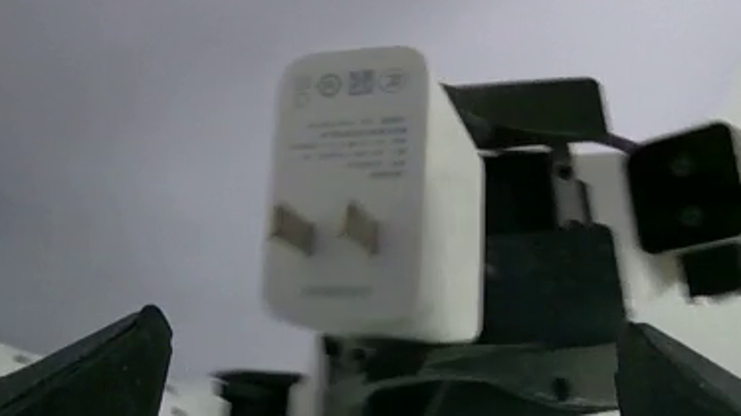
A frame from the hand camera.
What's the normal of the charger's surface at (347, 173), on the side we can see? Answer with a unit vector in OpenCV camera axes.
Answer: (-0.31, -0.26, -0.91)
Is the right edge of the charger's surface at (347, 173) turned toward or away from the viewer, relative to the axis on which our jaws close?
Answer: toward
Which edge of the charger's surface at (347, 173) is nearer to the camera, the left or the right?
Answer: right
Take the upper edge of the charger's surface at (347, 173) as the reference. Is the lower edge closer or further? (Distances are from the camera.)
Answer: closer
